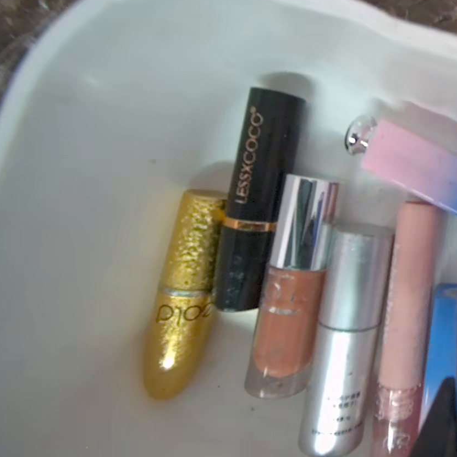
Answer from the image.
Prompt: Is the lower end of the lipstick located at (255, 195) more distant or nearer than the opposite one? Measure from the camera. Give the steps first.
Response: Ends: lower (229, 311); upper (278, 91)
Axis, upper to lower (right, down, forward): (-0.15, 0.96, 0.22)
Result: more distant

